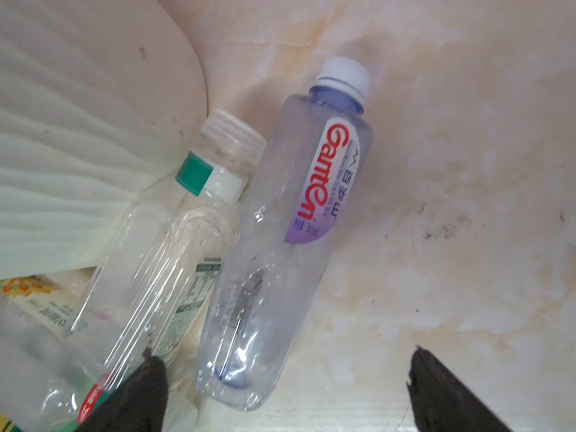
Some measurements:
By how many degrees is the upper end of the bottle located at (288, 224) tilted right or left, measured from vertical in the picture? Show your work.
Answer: Ends: upper (352, 60); lower (219, 401)
Result: Right by 21°.
